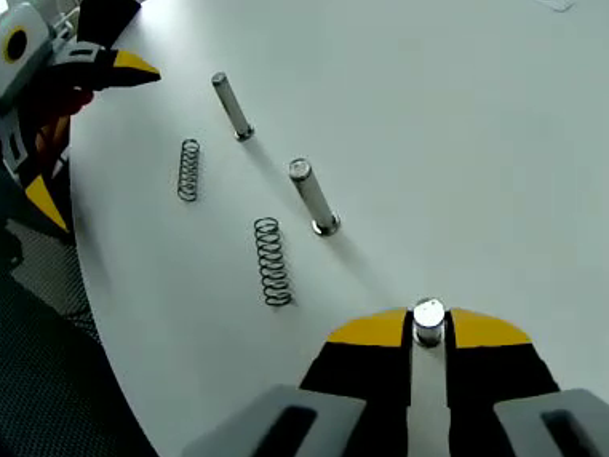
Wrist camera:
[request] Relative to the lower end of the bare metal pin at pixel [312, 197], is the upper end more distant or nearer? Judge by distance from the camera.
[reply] nearer
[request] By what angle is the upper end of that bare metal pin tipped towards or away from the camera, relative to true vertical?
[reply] 0 degrees
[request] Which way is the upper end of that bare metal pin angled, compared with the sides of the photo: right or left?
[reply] left
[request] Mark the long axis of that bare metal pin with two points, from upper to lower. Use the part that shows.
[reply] [295, 159] and [331, 234]
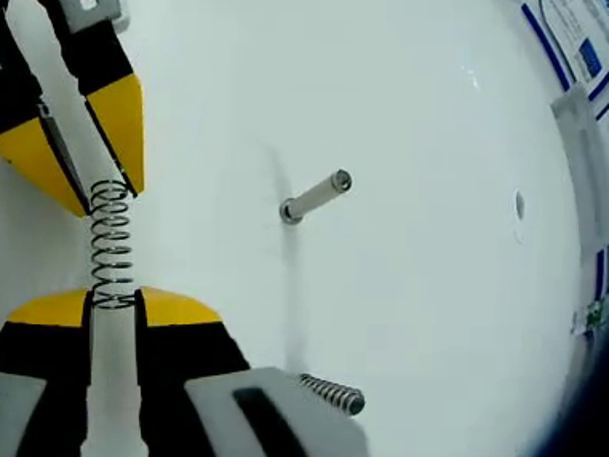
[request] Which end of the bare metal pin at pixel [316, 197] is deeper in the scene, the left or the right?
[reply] the left end
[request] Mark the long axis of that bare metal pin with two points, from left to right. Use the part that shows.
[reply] [281, 217] and [350, 175]
